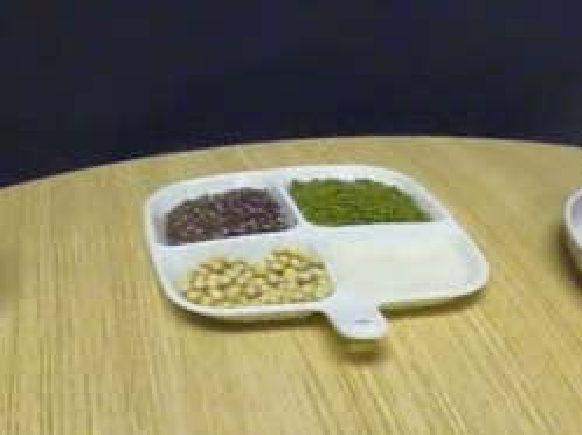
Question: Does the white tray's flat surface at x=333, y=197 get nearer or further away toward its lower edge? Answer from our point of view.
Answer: Nearer.

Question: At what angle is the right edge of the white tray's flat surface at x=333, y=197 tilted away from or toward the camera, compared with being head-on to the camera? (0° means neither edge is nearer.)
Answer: 7° toward.

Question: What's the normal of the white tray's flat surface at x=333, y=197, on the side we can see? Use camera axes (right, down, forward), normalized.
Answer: [-0.10, -0.86, -0.50]

